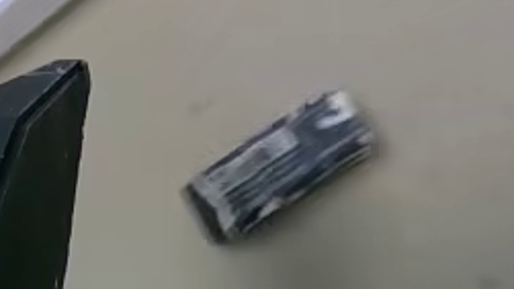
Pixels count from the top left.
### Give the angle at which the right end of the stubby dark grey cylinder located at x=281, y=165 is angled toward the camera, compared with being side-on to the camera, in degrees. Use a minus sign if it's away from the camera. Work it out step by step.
Ends: right x=364, y=111; left x=198, y=220
Axis, left to right (right, down, forward): [0.84, -0.54, 0.05]
Result: -4

